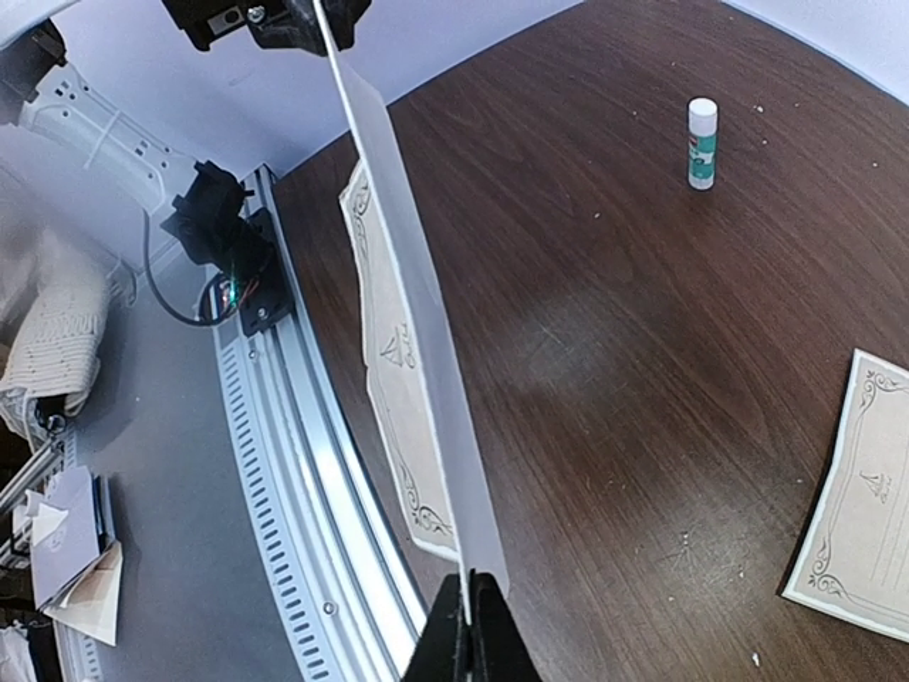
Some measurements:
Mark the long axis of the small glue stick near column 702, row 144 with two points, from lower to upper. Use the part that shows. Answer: column 700, row 190 and column 704, row 98
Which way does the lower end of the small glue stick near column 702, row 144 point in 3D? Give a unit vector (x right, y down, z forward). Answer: x=0.34, y=0.44, z=0.83
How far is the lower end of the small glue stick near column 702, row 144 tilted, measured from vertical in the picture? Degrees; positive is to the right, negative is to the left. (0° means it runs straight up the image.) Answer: -3
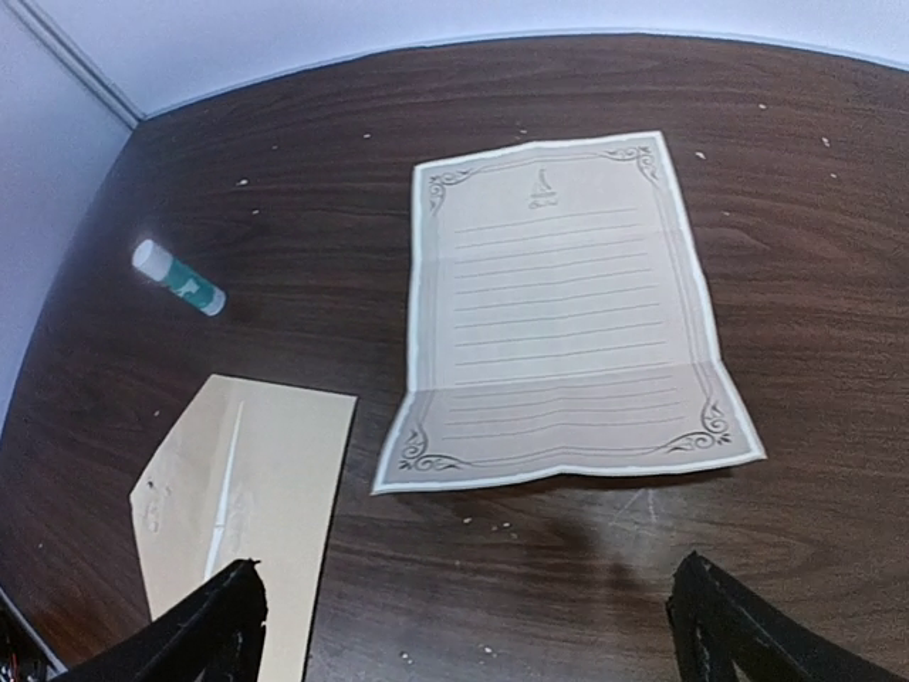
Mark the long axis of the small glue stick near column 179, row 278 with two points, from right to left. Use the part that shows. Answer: column 223, row 307 and column 135, row 248
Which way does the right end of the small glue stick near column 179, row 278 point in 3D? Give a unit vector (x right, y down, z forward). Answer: x=0.29, y=0.36, z=0.88
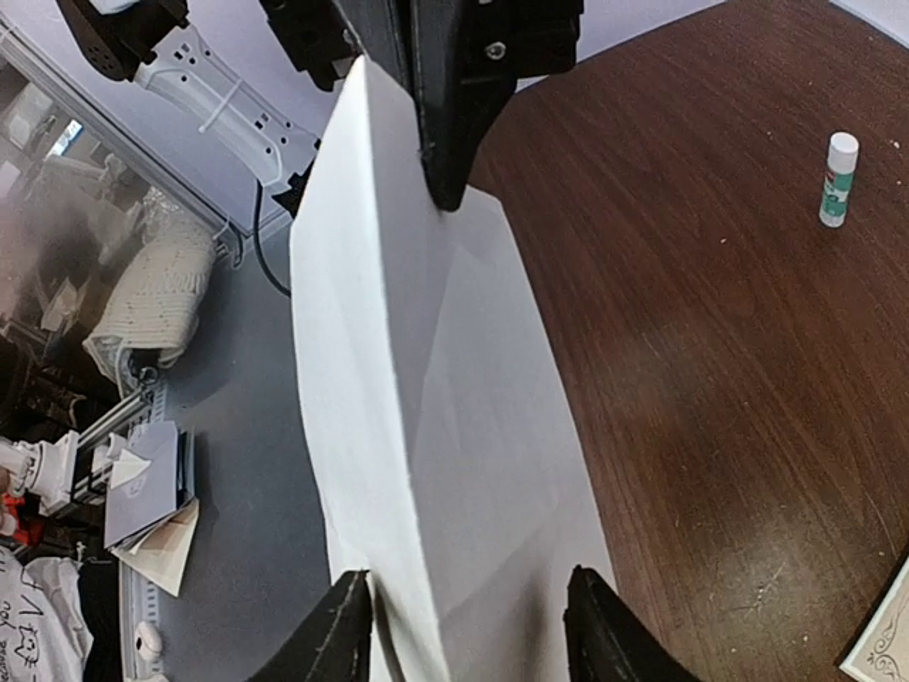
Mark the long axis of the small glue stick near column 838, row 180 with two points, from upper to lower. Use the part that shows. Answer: column 845, row 132 and column 829, row 227
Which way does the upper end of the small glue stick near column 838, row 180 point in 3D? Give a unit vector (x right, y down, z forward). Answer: x=-0.45, y=-0.47, z=-0.76
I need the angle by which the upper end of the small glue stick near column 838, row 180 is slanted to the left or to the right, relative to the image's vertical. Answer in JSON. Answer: {"direction": "right", "degrees": 10}
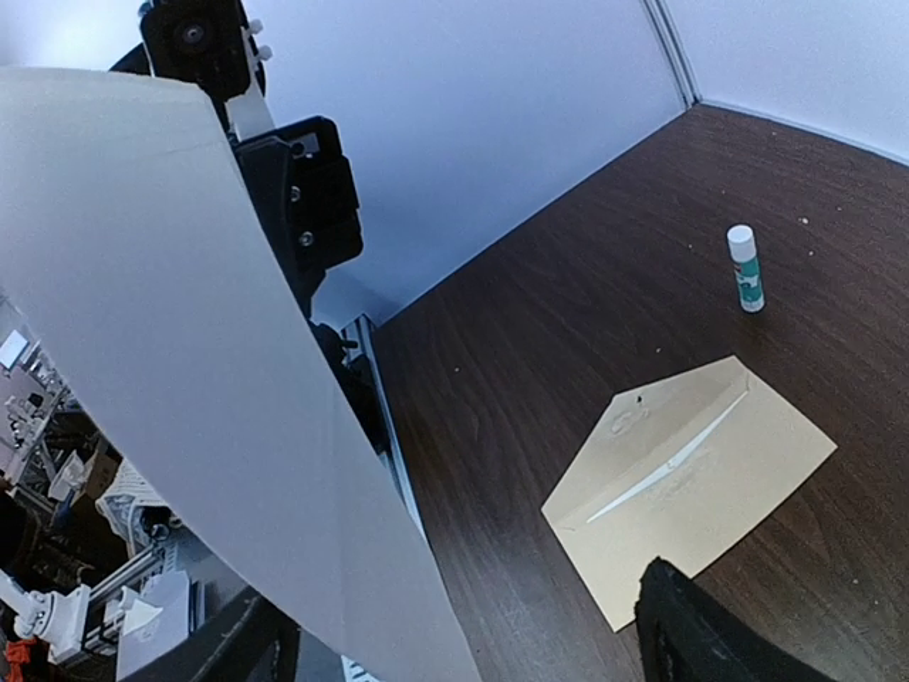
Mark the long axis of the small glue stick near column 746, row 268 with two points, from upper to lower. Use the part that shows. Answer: column 737, row 225 and column 754, row 312
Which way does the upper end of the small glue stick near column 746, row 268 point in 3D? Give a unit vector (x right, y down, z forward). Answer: x=-0.52, y=-0.64, z=-0.56
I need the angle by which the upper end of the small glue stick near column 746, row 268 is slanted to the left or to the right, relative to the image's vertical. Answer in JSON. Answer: {"direction": "left", "degrees": 11}
